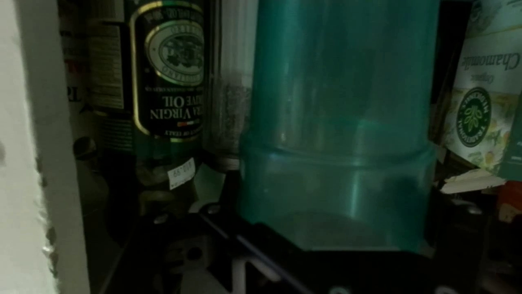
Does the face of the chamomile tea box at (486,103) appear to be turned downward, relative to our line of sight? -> no
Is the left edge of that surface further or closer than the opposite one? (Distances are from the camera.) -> further
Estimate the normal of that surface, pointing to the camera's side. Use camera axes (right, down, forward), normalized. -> x=-0.99, y=-0.10, z=0.10
